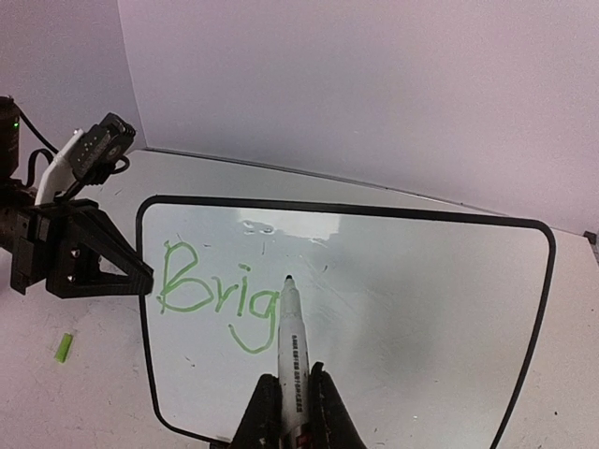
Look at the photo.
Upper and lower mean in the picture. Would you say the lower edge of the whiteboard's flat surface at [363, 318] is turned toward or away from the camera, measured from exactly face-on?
Away

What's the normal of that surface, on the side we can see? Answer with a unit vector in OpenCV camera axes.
[-0.16, 0.10, -0.98]

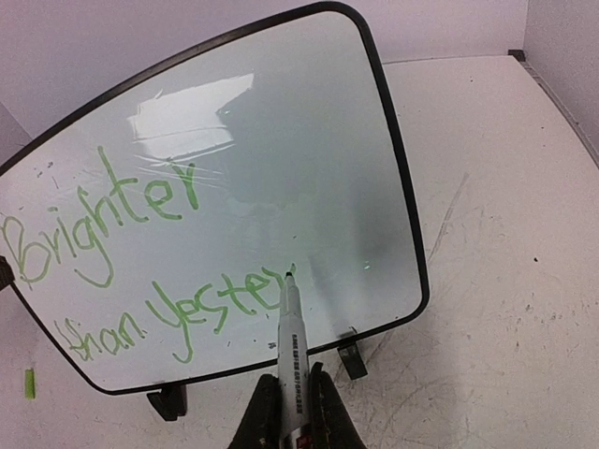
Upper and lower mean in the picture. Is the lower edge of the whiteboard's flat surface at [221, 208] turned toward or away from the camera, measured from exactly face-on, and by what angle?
21 deg away

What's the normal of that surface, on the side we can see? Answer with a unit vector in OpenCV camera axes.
[0.10, 0.39, -0.91]

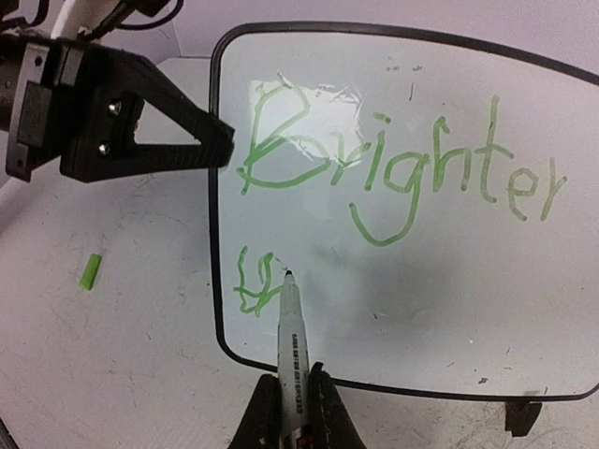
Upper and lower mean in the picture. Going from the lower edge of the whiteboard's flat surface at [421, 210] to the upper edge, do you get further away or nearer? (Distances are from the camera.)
Nearer

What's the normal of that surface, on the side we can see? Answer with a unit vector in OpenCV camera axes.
[-0.23, 0.35, -0.91]

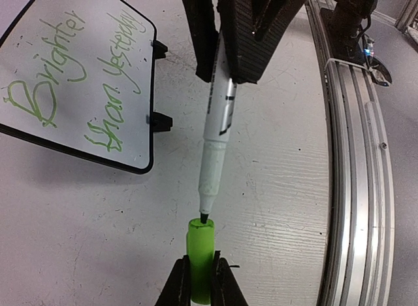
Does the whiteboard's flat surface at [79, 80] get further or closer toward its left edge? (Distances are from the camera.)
Closer

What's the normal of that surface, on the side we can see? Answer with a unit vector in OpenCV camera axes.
[0.81, -0.32, -0.49]

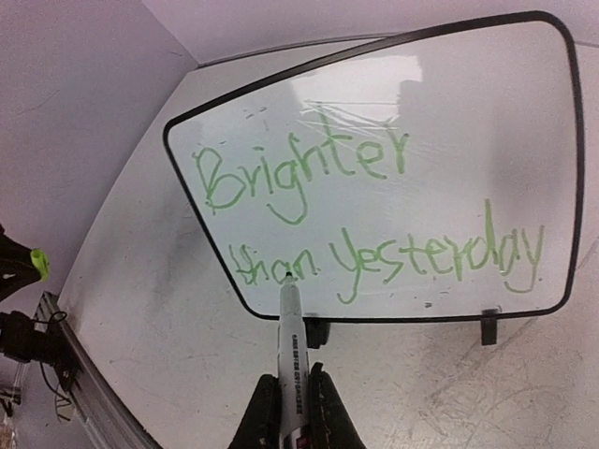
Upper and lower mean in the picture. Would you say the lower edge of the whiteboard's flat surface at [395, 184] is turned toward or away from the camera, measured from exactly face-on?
Away

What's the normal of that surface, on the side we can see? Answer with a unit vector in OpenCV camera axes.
[-0.37, 0.51, -0.78]

